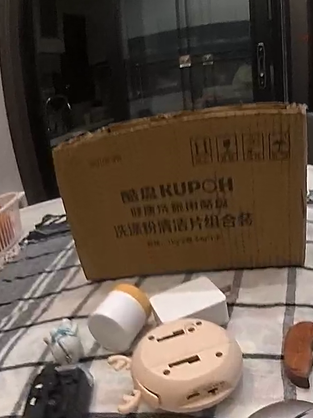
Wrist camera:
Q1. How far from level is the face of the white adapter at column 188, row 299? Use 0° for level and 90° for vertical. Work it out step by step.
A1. Normal (right, down, forward): x=-0.21, y=-0.93, z=-0.32
Up: x=-0.21, y=-0.93, z=-0.31
Result: 0 deg

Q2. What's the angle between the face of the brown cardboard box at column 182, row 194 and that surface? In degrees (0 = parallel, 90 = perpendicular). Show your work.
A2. Normal (right, down, forward): x=-0.27, y=0.38, z=-0.88
Other normal: x=-0.21, y=-0.93, z=-0.32
Result: 89 deg

